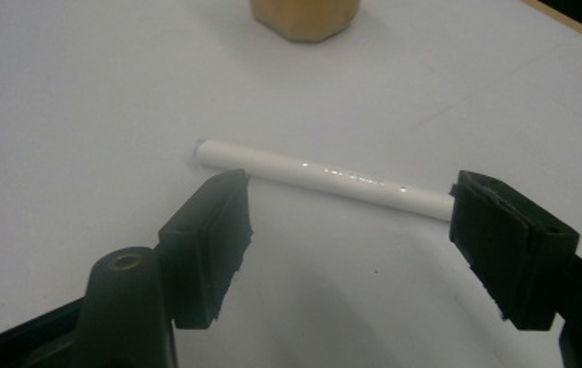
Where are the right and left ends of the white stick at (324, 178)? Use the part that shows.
(452, 208) and (195, 148)
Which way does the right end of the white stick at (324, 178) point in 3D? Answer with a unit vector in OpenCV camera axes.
x=0.97, y=0.23, z=-0.05
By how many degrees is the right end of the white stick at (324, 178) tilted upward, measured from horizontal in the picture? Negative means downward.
-13
